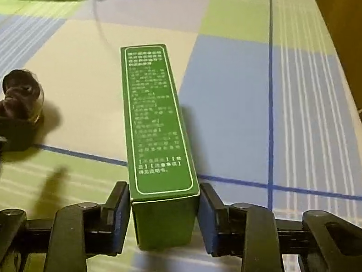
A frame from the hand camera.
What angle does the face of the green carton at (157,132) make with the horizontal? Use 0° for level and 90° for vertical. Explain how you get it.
Normal (right, down, forward): (0.02, -0.66, -0.75)
Up: (0.07, -0.66, -0.74)
Result: 3°
